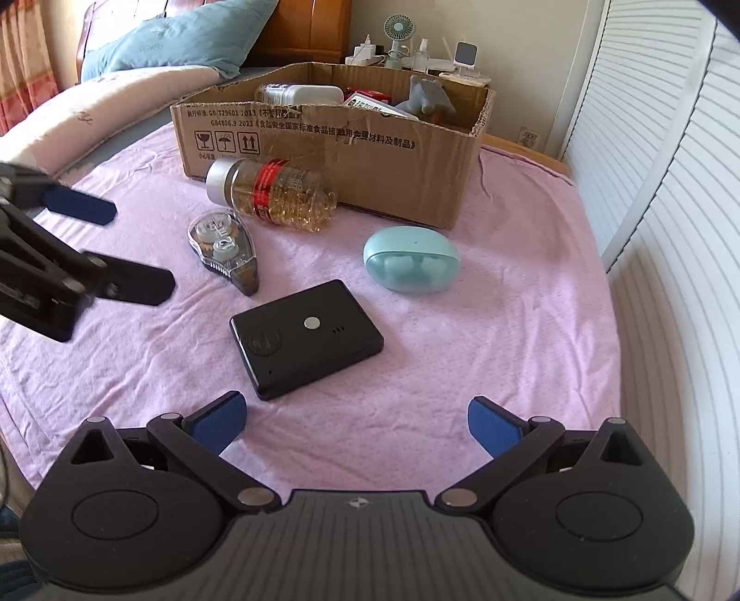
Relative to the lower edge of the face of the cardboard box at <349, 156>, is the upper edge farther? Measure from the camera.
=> No
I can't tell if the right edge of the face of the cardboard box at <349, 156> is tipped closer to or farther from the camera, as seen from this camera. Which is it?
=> Closer
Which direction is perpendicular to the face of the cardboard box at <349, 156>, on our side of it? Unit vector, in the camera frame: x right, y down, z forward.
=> [-0.34, 0.67, -0.66]
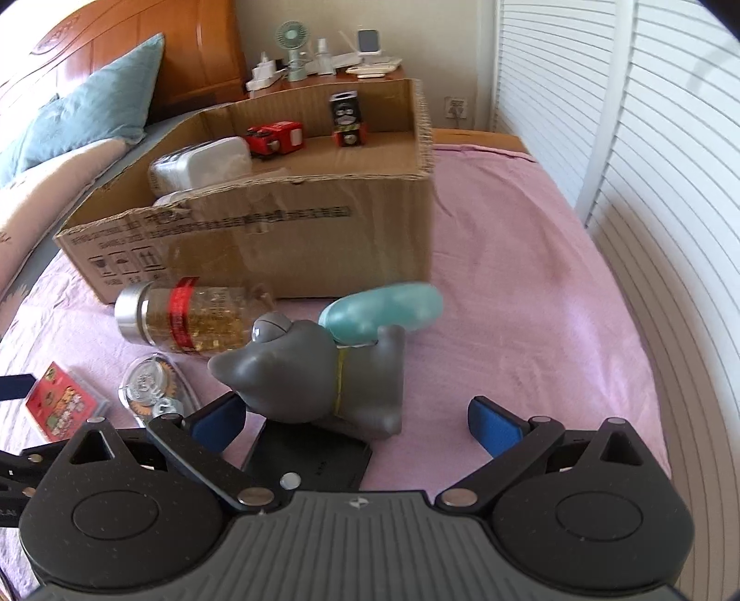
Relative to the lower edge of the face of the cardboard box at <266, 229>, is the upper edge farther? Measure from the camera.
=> No
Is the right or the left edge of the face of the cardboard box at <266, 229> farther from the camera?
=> Left
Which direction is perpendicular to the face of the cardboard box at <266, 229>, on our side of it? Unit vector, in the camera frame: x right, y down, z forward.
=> [-0.07, 0.72, -0.69]
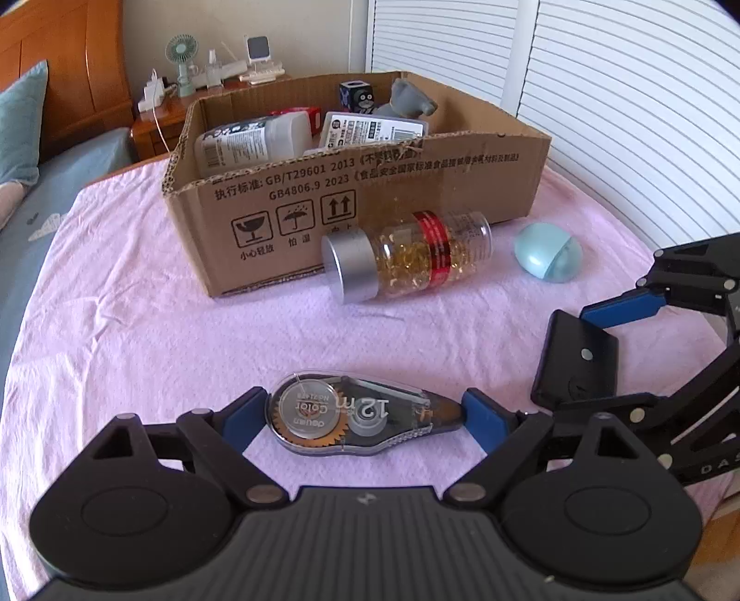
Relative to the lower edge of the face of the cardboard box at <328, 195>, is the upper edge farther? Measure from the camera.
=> No
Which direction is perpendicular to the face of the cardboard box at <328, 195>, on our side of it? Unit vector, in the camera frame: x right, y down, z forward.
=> [0.39, 0.69, -0.61]
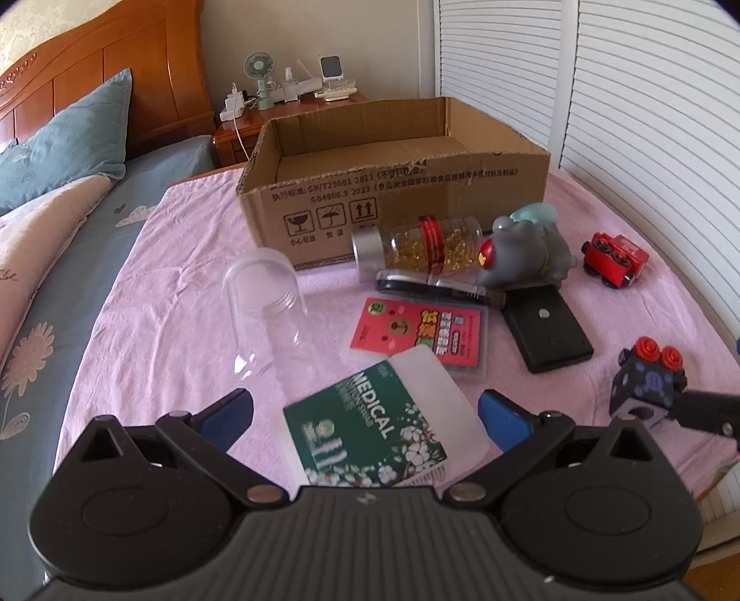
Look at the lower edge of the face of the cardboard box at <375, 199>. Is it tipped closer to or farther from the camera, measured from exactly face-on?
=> Farther
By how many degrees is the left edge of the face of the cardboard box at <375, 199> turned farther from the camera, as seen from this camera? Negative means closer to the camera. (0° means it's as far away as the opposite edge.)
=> -13
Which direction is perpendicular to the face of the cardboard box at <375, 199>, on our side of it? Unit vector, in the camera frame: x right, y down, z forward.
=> [0.19, 0.68, -0.71]
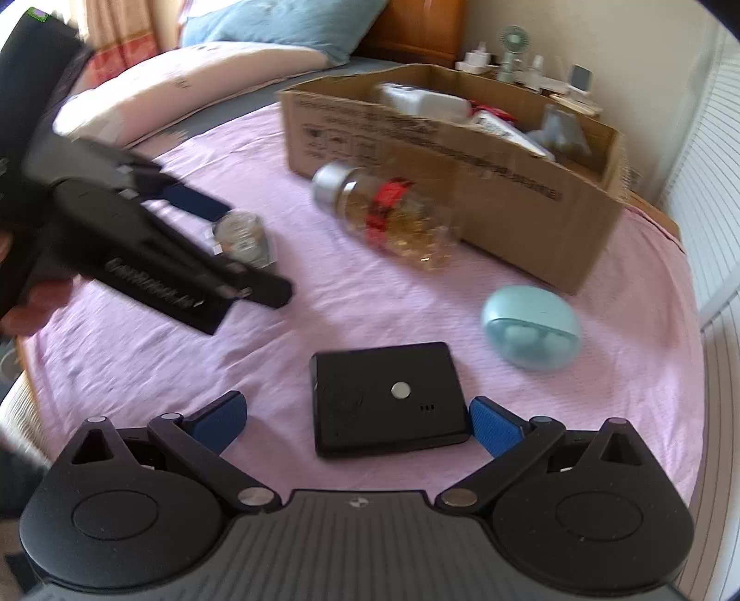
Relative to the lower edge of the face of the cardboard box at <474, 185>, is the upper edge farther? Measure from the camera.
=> No
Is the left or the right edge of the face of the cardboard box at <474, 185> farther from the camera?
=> Left
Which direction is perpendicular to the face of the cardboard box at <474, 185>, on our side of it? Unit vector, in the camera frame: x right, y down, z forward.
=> [-0.58, 0.59, -0.56]
